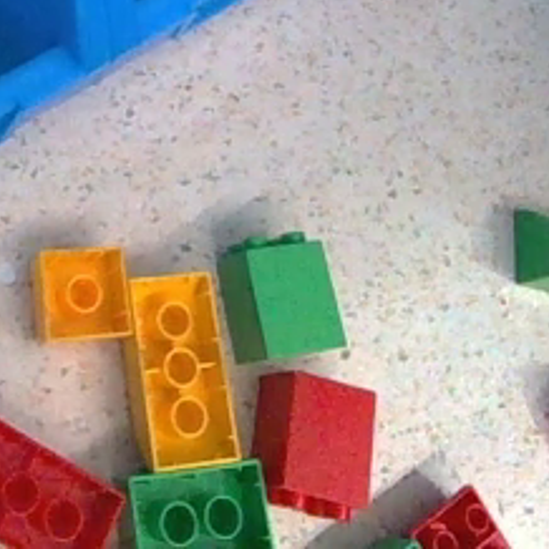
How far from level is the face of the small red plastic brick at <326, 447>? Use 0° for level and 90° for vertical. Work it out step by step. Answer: Normal (right, down, forward): x=0.38, y=-0.13, z=-0.92
Up: x=0.40, y=-0.15, z=-0.91
Result: 2°
